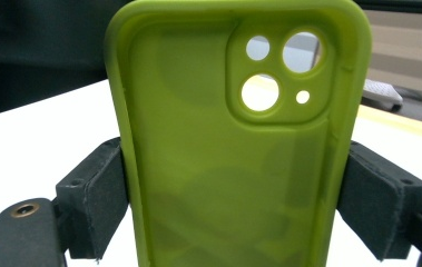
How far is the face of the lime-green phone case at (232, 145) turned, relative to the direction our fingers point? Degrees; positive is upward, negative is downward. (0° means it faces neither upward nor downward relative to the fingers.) -2
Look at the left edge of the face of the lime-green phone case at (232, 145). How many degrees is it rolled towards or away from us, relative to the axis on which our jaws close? towards by 2 degrees
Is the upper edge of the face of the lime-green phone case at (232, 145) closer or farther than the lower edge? closer
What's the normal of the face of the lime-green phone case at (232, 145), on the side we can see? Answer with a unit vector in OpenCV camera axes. (0.06, 0.34, -0.94)
